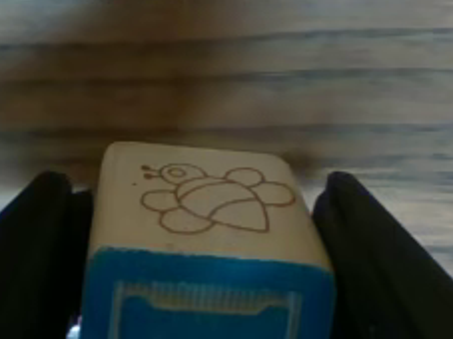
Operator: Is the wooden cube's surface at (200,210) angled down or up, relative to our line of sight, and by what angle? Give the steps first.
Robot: Normal (right, down, forward): [0.10, -0.86, -0.50]
Result: 57 degrees up
